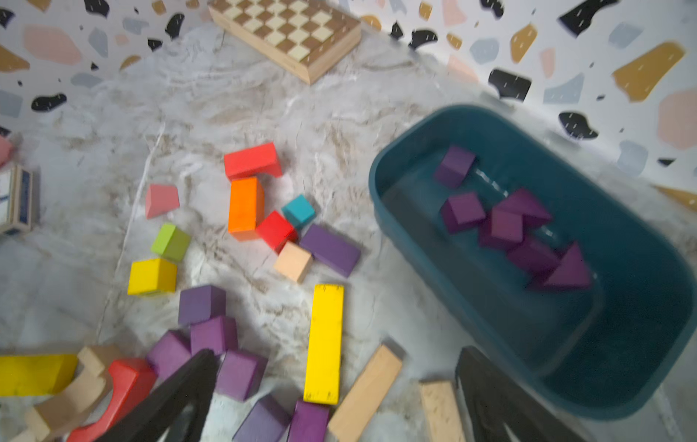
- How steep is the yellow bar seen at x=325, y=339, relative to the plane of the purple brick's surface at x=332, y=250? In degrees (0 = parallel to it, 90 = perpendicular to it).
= 2°
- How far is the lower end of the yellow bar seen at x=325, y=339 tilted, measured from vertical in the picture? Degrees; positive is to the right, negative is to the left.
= -6
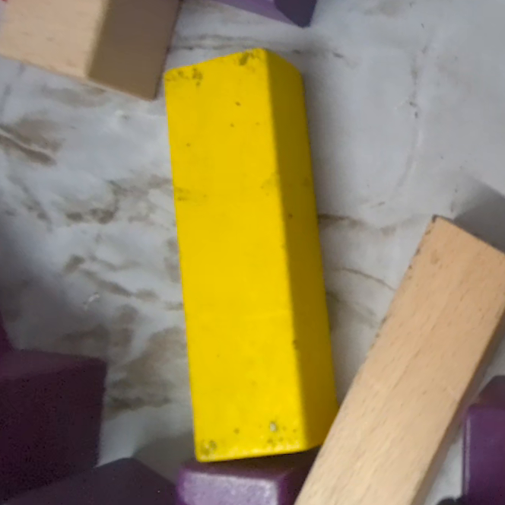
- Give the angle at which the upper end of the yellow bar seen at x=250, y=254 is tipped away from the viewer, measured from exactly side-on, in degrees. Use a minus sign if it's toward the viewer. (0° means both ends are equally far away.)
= 6
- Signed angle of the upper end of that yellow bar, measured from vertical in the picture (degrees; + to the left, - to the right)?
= 5
